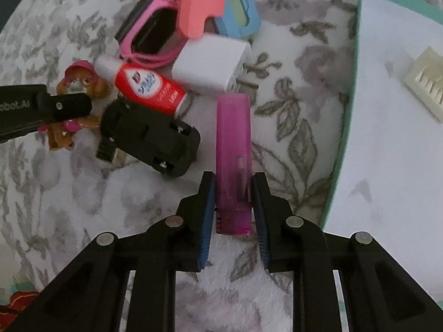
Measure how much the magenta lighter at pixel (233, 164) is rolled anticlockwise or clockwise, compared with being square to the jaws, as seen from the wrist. 3 degrees anticlockwise.
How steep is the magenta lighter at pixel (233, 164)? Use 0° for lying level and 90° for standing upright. 6 degrees.
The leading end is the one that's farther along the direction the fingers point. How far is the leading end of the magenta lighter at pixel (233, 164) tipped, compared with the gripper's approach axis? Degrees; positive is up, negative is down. 51
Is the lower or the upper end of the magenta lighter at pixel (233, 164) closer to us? The lower end.
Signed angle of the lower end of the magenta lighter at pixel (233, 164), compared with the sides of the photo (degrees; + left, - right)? -2
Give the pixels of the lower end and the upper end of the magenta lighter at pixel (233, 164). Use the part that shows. (236, 235) and (230, 94)
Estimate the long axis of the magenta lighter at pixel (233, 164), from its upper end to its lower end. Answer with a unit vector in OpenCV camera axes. (0.02, 0.98, -0.22)
